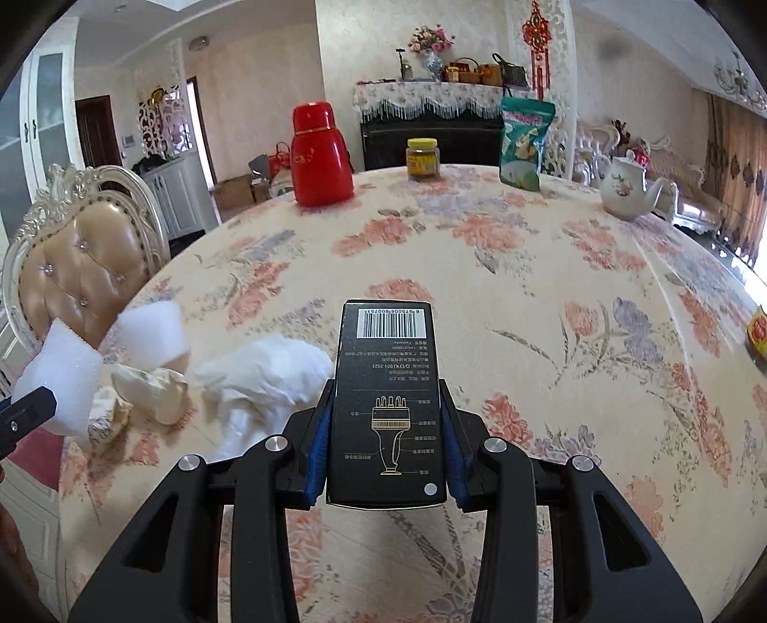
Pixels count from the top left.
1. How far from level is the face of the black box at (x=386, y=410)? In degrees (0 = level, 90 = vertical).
11°
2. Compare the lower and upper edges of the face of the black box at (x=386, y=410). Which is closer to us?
the lower edge
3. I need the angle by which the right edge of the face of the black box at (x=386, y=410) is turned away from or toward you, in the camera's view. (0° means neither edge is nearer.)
3° toward me
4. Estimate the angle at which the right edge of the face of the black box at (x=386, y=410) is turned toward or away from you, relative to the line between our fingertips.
3° toward me
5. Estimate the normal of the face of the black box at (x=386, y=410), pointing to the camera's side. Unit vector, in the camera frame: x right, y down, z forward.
x=-0.05, y=-0.64, z=-0.76
